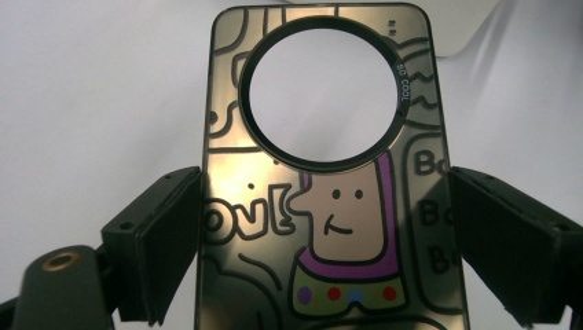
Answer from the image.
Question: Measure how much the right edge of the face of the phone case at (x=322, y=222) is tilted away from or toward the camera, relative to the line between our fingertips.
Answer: Toward the camera by 1 degree.

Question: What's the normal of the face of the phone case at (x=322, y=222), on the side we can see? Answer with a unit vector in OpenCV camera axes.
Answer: [-0.02, -0.22, -0.98]

